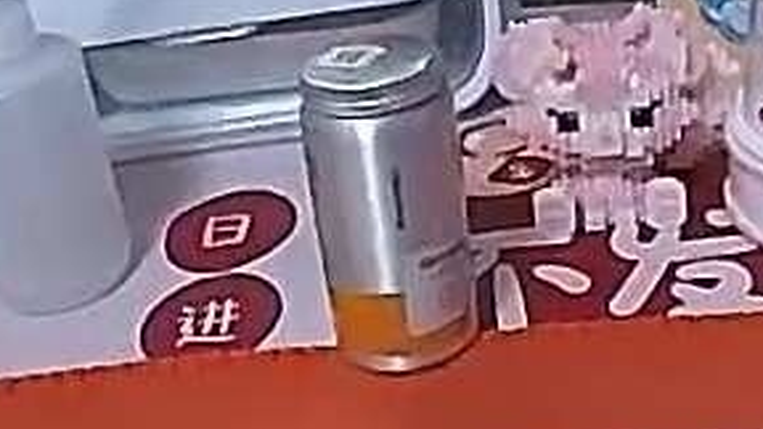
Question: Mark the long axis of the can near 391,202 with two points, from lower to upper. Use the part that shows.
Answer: 417,368 and 365,36

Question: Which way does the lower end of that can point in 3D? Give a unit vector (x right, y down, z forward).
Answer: x=0.15, y=0.91, z=0.39

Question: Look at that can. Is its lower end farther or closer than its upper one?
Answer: Farther

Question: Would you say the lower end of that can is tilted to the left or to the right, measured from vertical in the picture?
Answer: To the right

